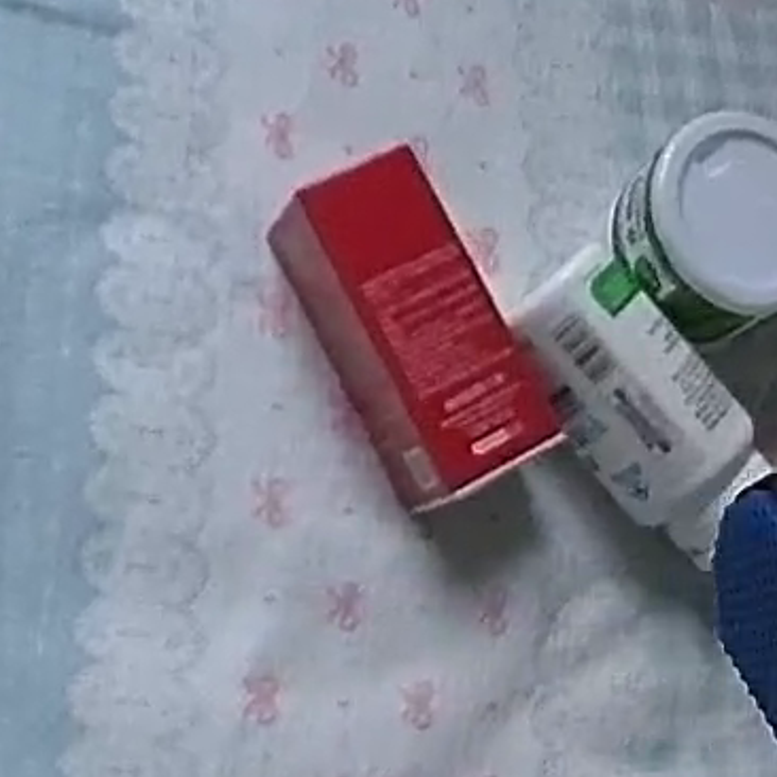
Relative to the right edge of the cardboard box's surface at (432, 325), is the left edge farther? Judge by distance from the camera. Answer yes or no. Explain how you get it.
Normal (right, down, forward): [0.27, -0.21, -0.94]
Result: no
